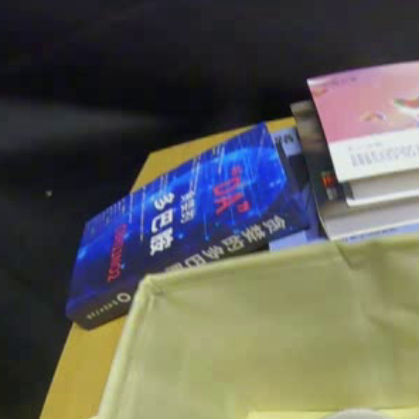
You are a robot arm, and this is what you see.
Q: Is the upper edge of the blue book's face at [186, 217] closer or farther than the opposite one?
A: Farther.
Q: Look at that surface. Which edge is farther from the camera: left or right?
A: The left edge.
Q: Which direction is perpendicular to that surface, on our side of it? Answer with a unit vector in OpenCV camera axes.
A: (-0.57, -0.64, -0.52)
